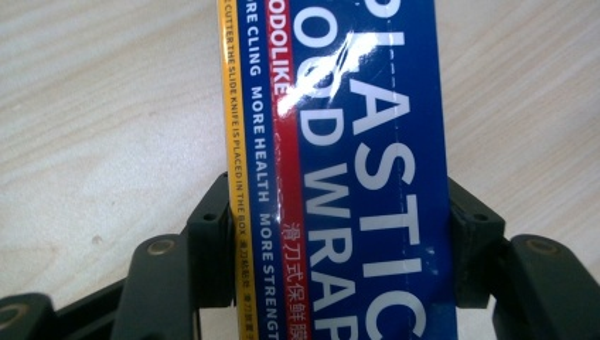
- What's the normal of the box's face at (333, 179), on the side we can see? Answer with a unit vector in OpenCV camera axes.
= (0.03, -0.01, -1.00)
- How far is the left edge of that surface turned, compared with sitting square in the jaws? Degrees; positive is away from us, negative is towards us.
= -2
